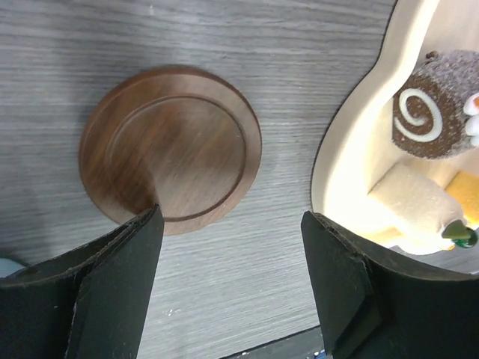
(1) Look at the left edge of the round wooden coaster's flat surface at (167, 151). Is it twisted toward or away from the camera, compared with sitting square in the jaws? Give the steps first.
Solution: Normal (right, down, forward): [0.37, 0.49, -0.79]
Line between the fingertips: [1.00, 0.00, 0.01]
Result: Toward the camera
